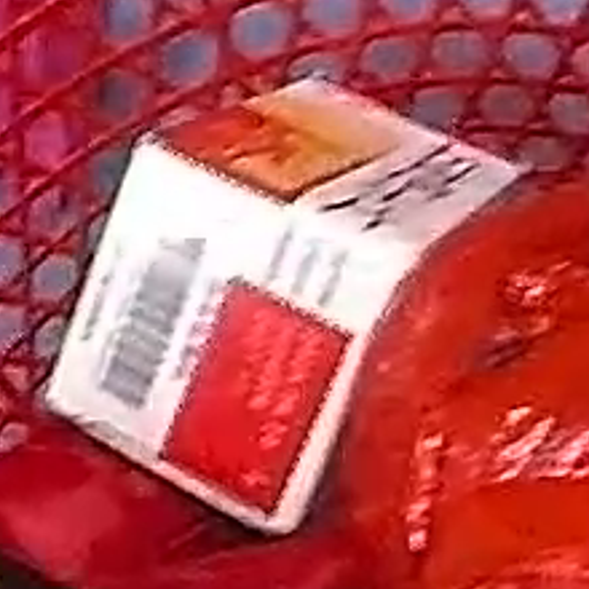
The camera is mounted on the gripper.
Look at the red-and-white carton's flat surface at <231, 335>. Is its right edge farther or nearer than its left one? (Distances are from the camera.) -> nearer
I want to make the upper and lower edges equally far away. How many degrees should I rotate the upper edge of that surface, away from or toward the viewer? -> turn it 15° away from the viewer
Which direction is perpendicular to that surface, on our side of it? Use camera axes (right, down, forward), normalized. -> (-0.34, 0.22, -0.92)
